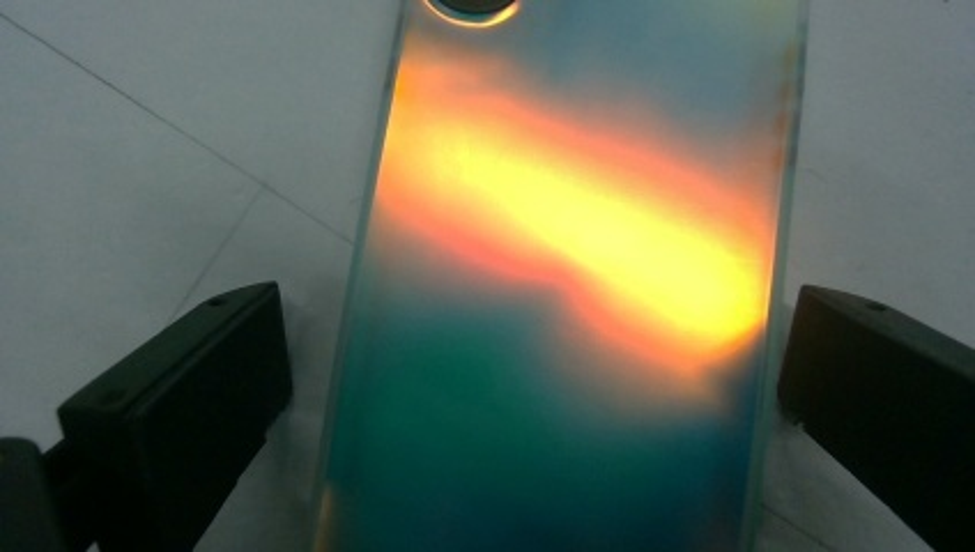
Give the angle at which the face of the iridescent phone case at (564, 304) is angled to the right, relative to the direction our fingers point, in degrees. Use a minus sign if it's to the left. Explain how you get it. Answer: Normal (right, down, forward): [-0.01, -0.09, -1.00]
Fingers: [-0.01, -0.31, 0.95]
Result: -1
